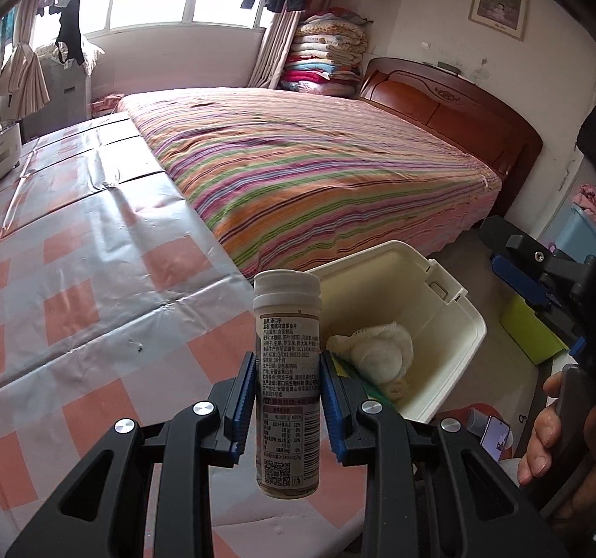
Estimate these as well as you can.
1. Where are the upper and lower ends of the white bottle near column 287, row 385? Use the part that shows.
column 285, row 269 and column 289, row 499
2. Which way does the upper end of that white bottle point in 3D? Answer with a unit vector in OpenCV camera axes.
[-0.03, -0.91, 0.40]
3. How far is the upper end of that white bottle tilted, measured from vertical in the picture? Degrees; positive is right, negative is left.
-1
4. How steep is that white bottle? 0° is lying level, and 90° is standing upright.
19°.
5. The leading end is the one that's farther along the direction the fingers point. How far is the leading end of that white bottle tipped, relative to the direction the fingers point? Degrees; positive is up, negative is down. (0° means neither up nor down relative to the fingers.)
53
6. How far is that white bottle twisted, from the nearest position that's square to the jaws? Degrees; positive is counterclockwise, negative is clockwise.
1
